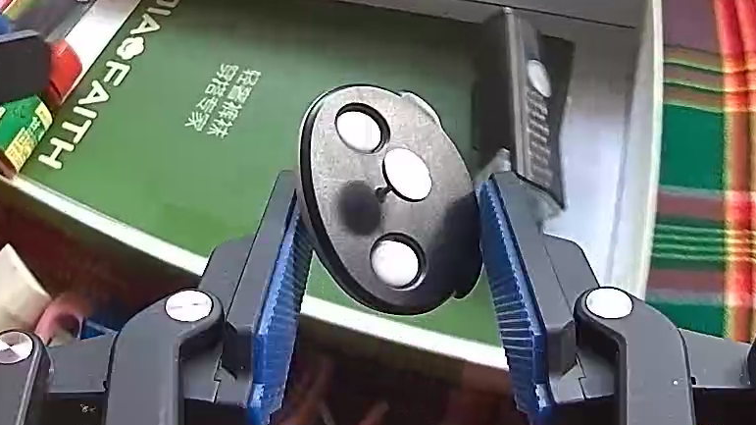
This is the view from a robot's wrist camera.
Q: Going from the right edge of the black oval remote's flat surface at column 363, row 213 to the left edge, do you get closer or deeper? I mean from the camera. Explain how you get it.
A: Normal (right, down, forward): x=0.37, y=-0.33, z=-0.87
Result: Closer.
